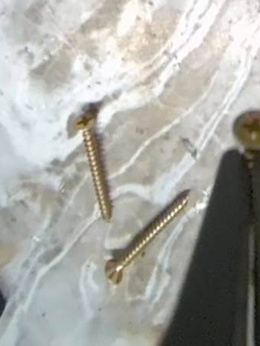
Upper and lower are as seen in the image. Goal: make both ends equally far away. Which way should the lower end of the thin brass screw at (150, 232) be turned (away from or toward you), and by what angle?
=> Turn it 40 degrees toward me
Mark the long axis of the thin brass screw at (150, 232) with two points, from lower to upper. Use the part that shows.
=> (106, 276) and (190, 192)
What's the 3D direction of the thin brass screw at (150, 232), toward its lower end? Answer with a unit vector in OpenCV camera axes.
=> x=-0.58, y=0.52, z=0.62
